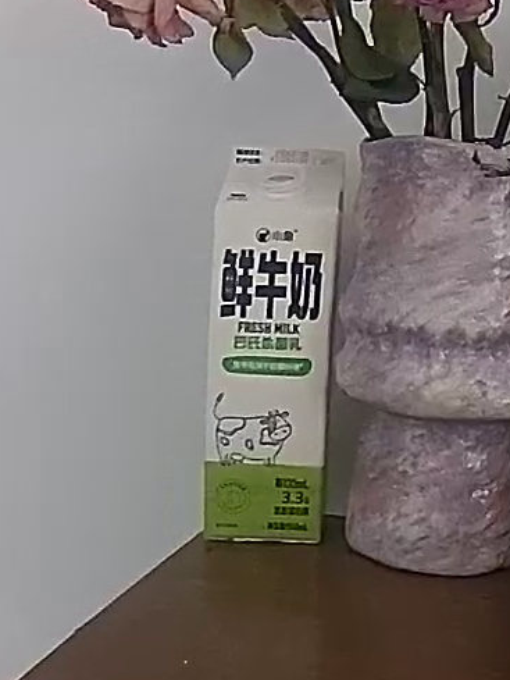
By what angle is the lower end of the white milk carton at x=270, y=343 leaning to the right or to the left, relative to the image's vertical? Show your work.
Ends: lower x=262, y=540; upper x=286, y=147
Result: To the left by 3 degrees.
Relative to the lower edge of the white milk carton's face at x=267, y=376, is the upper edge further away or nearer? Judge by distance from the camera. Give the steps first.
Normal (right, down, forward): [-0.13, 0.12, -0.98]
Result: Nearer.
